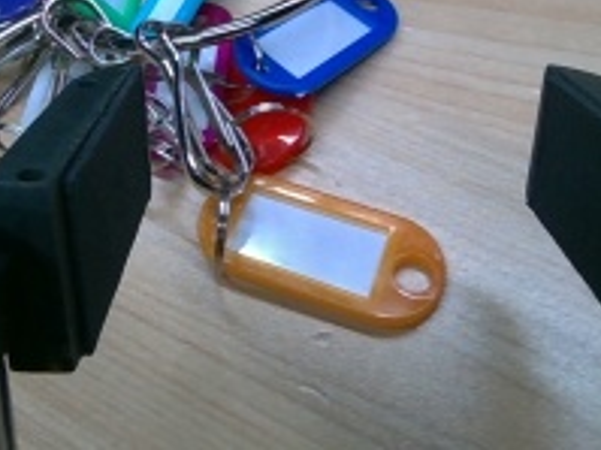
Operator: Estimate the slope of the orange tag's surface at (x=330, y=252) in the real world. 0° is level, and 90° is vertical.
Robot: 3°
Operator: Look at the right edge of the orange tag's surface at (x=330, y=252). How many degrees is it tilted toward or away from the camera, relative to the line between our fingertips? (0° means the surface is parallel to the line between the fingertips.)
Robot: 3° toward
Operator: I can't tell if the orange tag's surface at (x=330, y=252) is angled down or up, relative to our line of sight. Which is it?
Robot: Up
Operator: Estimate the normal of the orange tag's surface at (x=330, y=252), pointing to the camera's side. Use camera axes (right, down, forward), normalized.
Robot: x=-0.03, y=-0.44, z=-0.90
